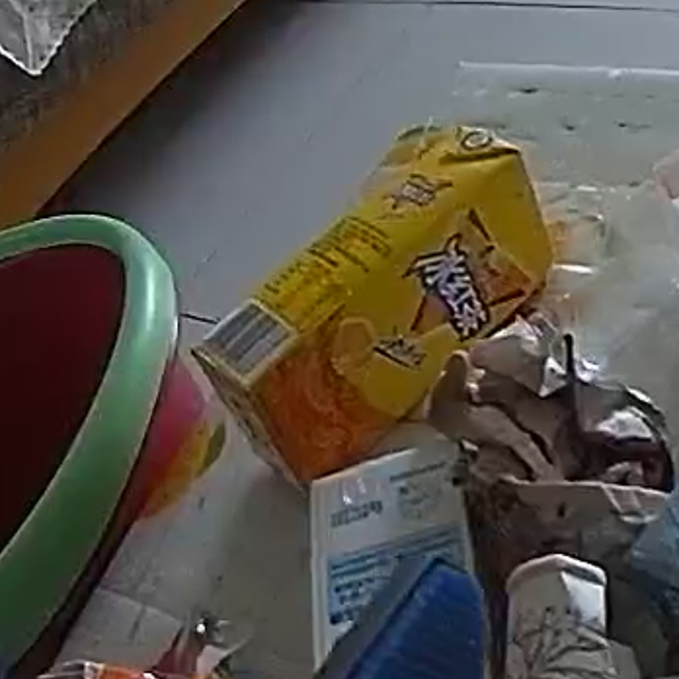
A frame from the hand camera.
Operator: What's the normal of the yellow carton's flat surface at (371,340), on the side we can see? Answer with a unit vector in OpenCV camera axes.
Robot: (0.56, 0.35, -0.75)
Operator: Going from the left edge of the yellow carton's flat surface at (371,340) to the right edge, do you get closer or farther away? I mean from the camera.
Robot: farther away
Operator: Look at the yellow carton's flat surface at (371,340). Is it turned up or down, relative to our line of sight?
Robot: down
